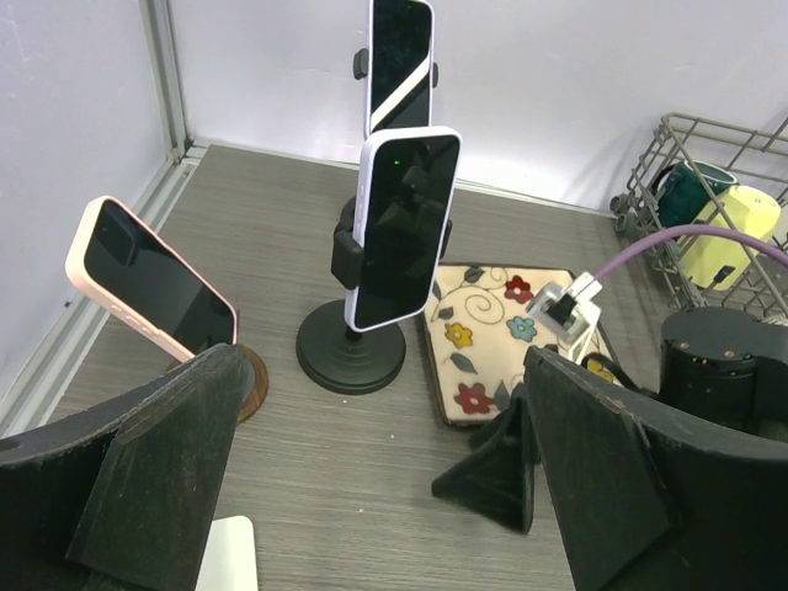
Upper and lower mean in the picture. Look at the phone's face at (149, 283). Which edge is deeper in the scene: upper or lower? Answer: The upper edge.
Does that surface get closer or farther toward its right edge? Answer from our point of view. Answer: Farther.
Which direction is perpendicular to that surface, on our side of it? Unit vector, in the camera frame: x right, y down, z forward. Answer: (0.93, -0.32, -0.19)
